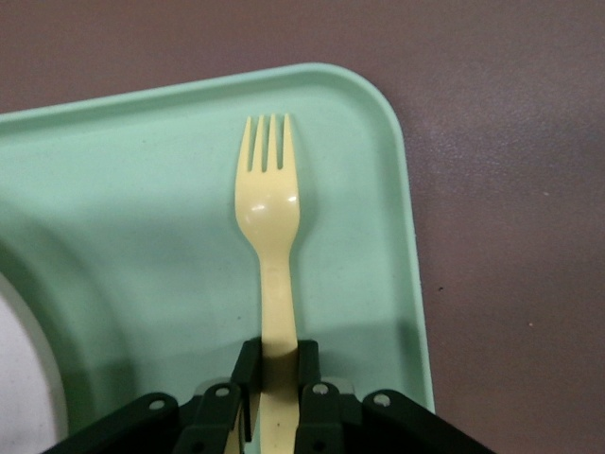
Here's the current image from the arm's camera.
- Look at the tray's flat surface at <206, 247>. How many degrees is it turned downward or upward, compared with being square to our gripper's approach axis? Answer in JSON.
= {"direction": "none", "degrees": 0}
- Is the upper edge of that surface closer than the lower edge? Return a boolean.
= True
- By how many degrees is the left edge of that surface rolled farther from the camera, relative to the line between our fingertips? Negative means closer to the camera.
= 4
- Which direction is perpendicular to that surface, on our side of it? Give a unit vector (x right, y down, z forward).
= x=-0.07, y=0.11, z=-0.99
